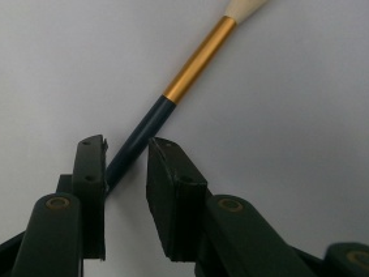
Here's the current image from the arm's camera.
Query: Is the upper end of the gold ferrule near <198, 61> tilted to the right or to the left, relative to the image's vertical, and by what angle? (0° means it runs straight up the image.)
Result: to the right by 37 degrees
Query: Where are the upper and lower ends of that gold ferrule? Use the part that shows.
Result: <231, 18> and <170, 99>
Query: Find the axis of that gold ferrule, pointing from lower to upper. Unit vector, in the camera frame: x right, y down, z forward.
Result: (0.61, -0.79, 0.02)
